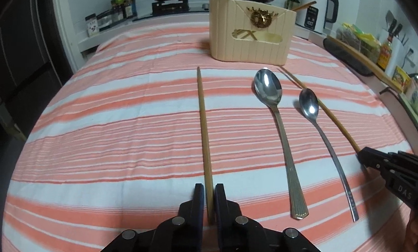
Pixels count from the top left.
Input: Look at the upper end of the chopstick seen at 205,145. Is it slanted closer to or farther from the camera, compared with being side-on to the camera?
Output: Farther from the camera.
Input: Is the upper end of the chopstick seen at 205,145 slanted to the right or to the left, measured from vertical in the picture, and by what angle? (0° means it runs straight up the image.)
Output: 5 degrees to the left.
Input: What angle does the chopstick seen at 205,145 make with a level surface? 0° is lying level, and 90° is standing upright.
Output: 1 degree.
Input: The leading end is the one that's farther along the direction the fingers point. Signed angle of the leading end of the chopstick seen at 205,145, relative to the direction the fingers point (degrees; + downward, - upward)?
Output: -38
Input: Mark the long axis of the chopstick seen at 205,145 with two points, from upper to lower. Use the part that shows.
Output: 198,66 and 212,223
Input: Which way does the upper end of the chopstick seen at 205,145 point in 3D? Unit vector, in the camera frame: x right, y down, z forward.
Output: (-0.08, -0.71, 0.69)
